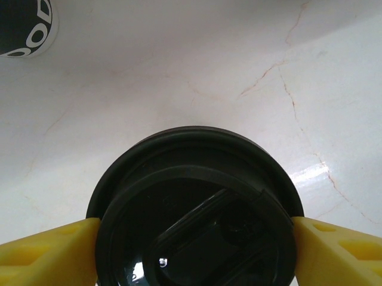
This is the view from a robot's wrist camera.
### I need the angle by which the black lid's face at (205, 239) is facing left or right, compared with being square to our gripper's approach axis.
left by 1°

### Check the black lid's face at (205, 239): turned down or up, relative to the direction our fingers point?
up

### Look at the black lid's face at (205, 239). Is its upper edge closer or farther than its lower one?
closer

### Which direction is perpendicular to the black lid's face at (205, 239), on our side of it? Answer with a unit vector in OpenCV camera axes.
(-0.04, 0.15, -0.99)

